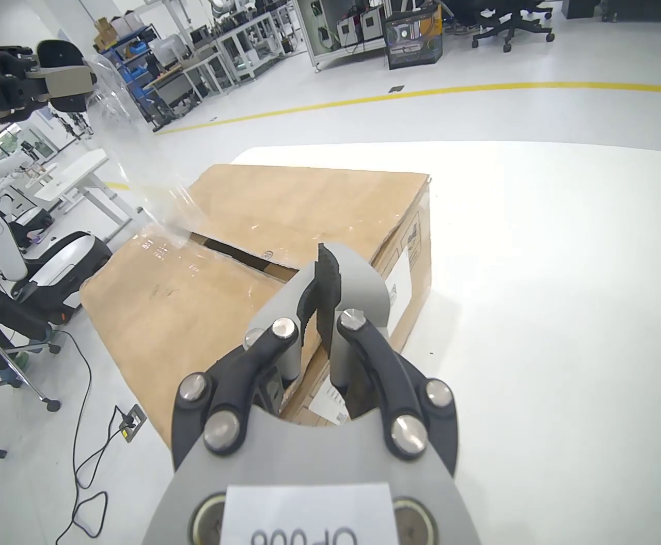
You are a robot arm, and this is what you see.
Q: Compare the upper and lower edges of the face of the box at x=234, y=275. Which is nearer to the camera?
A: Lower
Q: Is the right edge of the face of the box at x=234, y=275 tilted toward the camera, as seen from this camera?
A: Yes
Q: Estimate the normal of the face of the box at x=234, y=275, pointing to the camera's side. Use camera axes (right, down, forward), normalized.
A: x=-0.31, y=-0.53, z=-0.79
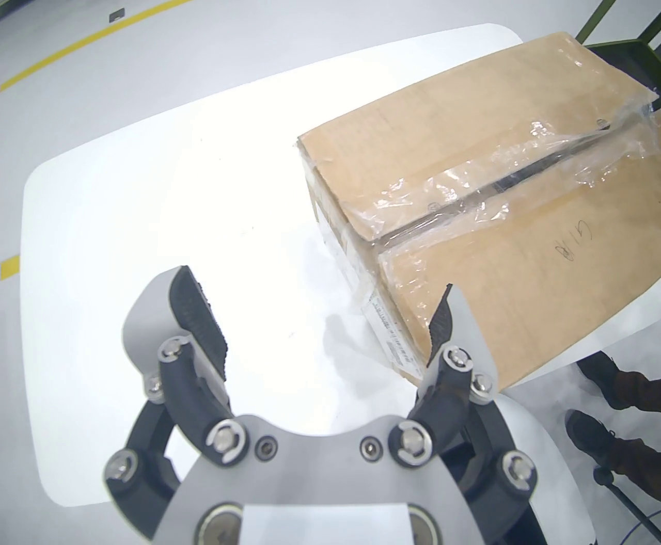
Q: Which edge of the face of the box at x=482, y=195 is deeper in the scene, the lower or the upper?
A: Upper
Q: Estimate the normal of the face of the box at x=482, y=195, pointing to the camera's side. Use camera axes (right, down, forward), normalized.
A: x=-0.01, y=-0.22, z=-0.98
